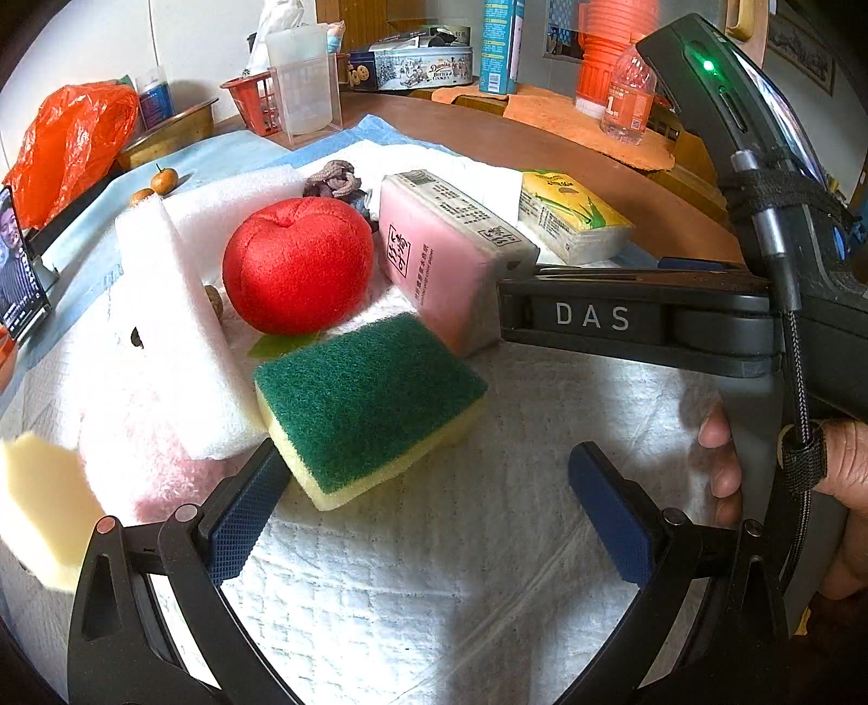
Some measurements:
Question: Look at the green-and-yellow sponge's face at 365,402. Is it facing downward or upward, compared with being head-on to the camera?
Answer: Up

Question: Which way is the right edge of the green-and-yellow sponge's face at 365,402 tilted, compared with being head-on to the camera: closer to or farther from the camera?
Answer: Farther

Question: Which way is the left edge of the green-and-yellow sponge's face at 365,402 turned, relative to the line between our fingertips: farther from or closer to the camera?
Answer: Closer

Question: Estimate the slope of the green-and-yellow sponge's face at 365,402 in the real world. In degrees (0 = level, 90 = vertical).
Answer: 20°

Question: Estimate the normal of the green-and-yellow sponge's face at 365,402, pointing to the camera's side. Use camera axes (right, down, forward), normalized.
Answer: [0.36, -0.57, -0.74]

